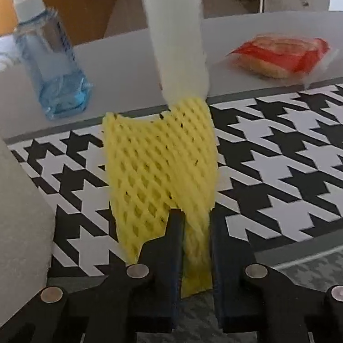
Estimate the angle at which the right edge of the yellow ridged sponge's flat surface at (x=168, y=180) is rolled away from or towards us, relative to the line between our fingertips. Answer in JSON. {"direction": "towards", "degrees": 7}
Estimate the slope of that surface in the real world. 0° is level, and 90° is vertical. 2°
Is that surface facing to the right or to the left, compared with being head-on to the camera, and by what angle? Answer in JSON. {"direction": "left", "degrees": 12}
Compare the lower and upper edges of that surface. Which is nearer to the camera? lower
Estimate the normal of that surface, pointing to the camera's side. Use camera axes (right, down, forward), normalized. (-0.17, -0.57, -0.80)
